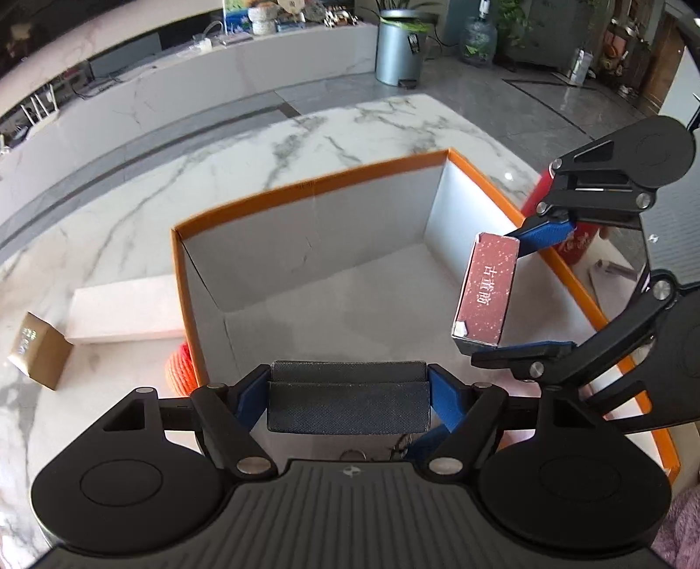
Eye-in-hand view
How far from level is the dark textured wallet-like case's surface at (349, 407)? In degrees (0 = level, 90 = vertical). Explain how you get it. Normal (right, down, forward): [-0.04, -0.28, -0.96]
Up: [0.02, -0.56, -0.83]
Result: 18°
